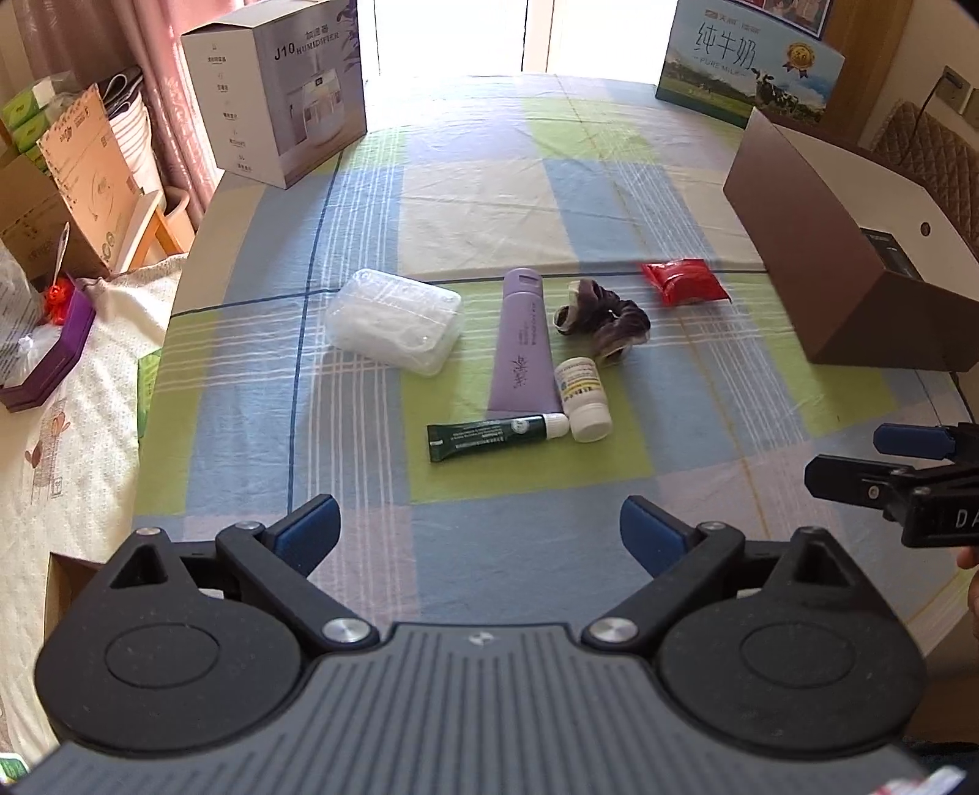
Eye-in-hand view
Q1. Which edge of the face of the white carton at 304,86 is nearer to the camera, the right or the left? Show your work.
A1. Normal (right, down, forward): [0.87, 0.46, -0.18]
Result: Left

